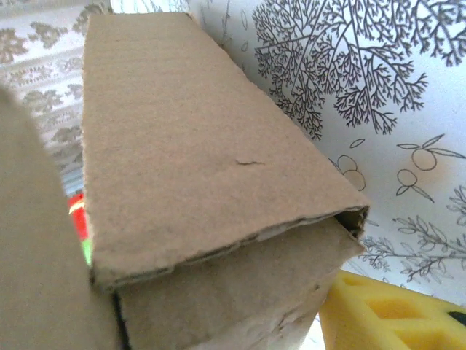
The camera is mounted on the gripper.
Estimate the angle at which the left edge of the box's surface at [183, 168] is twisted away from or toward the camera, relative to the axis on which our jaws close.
6° toward the camera.
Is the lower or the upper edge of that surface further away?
The upper edge.
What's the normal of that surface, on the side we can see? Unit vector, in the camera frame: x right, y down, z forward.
(0.08, -0.72, -0.69)
